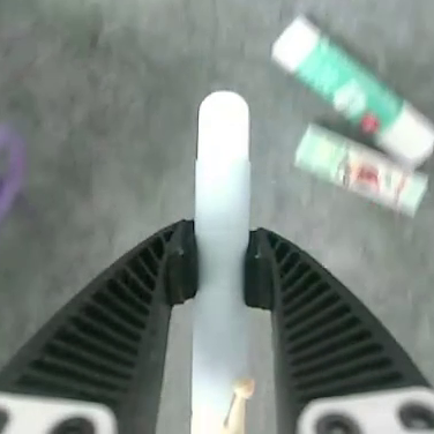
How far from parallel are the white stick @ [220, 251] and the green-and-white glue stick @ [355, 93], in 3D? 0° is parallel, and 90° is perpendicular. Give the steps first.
Ends: upper [224, 91]; lower [217, 433]
Axis, lower to upper (right, down, forward): (0.01, -0.96, -0.27)
Other ends: right [430, 153]; left [282, 34]
Other axis, left to right: (0.80, 0.59, 0.11)
Result: 54°
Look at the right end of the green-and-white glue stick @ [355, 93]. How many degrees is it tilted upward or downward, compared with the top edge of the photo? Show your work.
Ends: right [430, 153]; left [282, 34]
Result: downward by 39°
